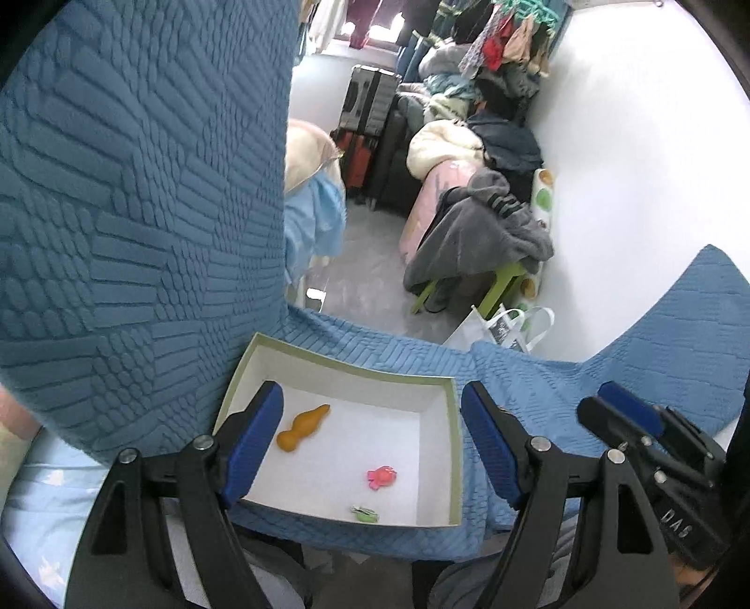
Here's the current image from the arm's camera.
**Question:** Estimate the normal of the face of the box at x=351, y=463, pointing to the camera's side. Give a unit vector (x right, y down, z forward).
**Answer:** x=0.27, y=-0.68, z=-0.68

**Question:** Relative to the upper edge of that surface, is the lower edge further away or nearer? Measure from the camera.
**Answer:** Nearer.

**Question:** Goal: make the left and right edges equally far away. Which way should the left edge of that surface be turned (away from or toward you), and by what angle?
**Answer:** Turn it 12 degrees away from me.

